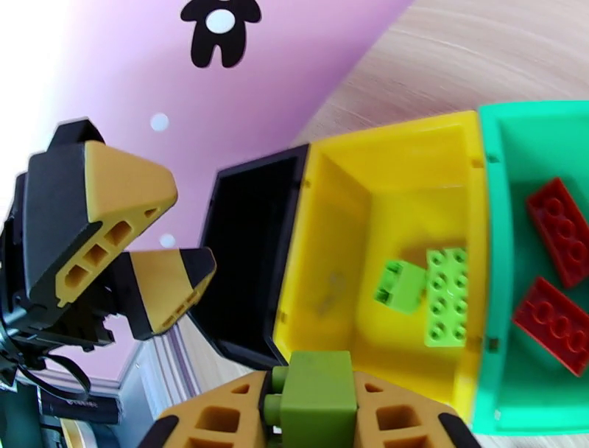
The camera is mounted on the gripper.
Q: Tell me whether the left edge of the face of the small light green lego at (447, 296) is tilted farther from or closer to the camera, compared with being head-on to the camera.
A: Farther.
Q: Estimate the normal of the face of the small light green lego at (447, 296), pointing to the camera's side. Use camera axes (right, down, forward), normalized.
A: x=-0.66, y=-0.30, z=-0.69
